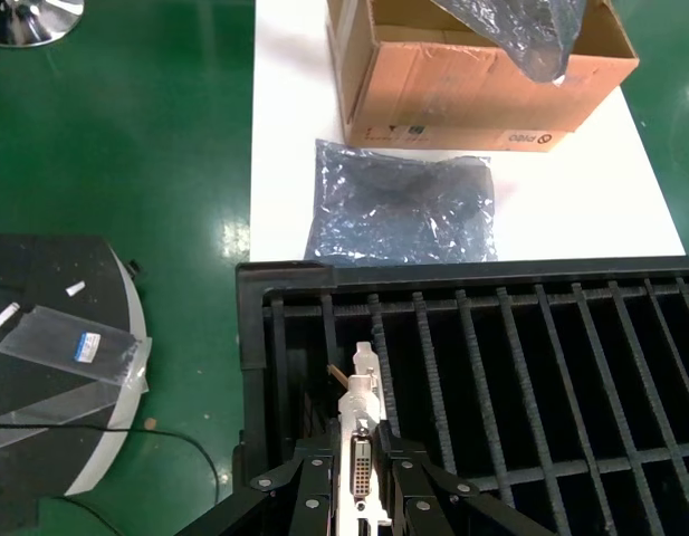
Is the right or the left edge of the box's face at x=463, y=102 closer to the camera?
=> the left edge
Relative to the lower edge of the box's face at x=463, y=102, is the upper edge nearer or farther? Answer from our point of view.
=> nearer
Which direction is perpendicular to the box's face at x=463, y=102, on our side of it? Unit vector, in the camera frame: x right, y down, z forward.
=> [0.11, 0.92, -0.37]
